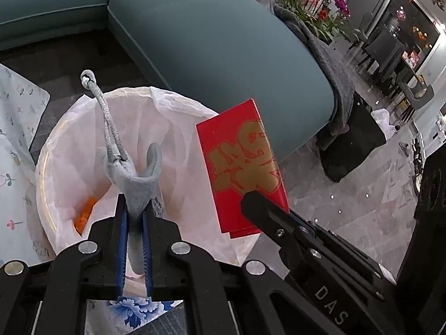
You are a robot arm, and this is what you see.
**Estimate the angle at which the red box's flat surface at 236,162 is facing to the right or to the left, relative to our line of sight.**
26° to the left

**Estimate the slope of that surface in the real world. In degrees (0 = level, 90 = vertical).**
61°

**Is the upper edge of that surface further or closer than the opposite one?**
further

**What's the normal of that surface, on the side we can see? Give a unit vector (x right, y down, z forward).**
[-0.48, -0.15, -0.86]

